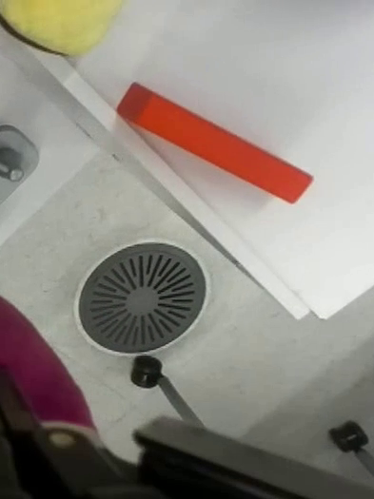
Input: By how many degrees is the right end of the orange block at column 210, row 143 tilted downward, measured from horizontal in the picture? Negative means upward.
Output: 28
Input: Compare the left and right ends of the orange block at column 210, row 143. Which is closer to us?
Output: Left.
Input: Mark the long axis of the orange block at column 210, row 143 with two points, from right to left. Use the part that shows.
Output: column 303, row 191 and column 123, row 97
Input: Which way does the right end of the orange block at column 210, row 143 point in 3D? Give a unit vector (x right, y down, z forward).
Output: (0.77, 0.44, 0.46)
